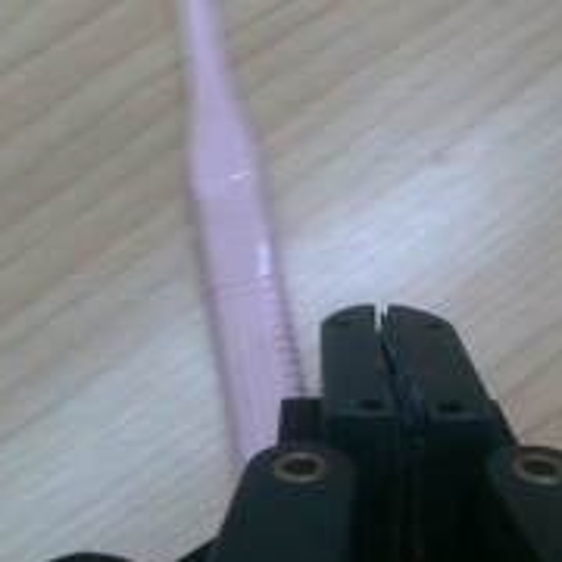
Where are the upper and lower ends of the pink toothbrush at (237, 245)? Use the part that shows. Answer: (197, 0) and (273, 461)
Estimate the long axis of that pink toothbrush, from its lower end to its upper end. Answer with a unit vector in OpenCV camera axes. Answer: x=-0.16, y=-0.89, z=0.42
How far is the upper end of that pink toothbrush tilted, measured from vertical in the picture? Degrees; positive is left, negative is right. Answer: 9
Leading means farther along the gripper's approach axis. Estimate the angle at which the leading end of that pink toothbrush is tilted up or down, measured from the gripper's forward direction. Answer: 56° up
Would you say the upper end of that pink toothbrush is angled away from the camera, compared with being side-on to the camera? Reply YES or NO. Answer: YES
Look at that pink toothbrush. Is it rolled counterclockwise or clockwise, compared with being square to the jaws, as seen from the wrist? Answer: counterclockwise
